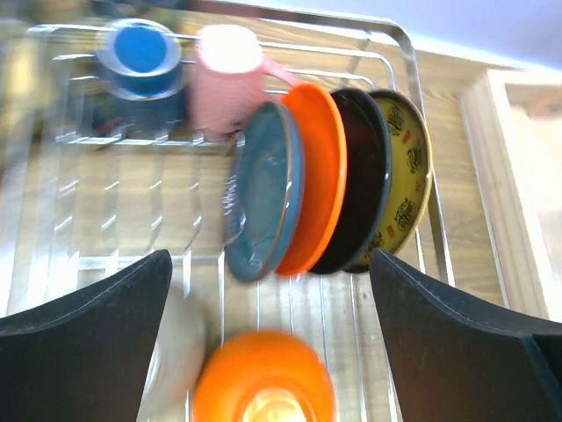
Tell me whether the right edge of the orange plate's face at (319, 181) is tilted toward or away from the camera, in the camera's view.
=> Toward the camera
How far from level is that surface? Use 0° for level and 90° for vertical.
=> 73°
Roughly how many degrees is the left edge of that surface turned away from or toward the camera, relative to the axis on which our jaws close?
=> 61° away from the camera
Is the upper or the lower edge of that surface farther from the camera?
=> The upper edge
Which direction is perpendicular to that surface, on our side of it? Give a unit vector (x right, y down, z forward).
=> [-0.88, -0.12, -0.47]
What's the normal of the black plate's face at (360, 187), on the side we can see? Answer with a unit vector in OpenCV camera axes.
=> [-0.85, -0.10, -0.52]
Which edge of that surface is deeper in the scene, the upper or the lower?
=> The upper edge
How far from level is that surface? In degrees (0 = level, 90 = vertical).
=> 69°
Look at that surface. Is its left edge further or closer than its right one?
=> Further
